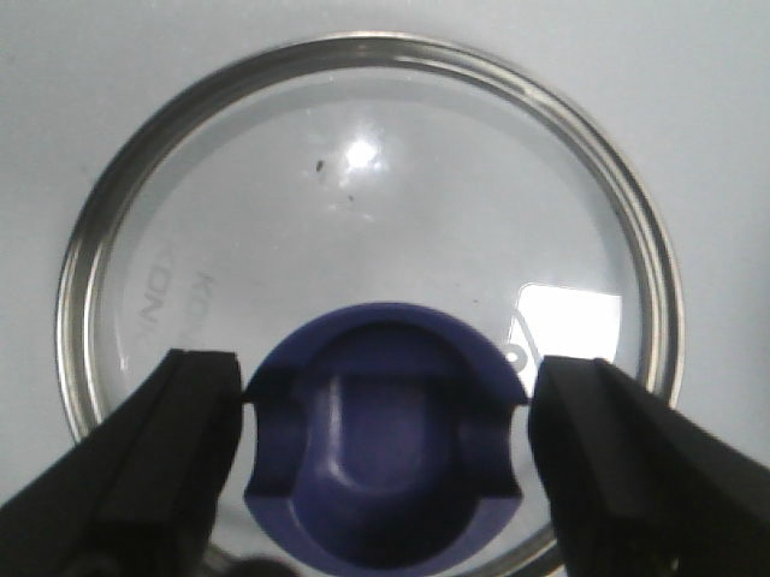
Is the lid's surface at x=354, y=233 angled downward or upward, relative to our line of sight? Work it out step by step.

Normal (right, down, forward): (0.05, 0.28, -0.96)
Result: Down

